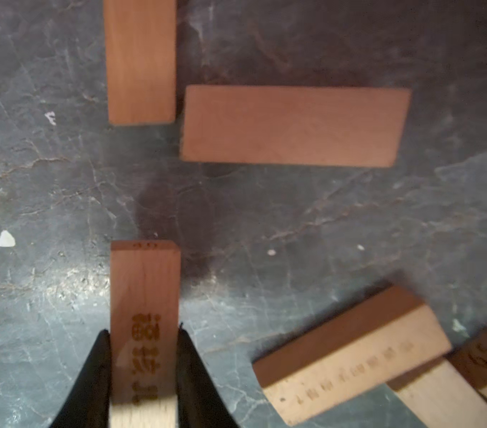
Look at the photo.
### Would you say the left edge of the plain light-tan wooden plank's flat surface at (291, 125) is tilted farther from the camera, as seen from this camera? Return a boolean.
false

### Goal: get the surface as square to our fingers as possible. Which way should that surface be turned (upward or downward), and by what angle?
turn it down by 12 degrees

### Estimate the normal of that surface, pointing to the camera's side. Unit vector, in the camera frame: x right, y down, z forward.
x=0.33, y=0.26, z=-0.91

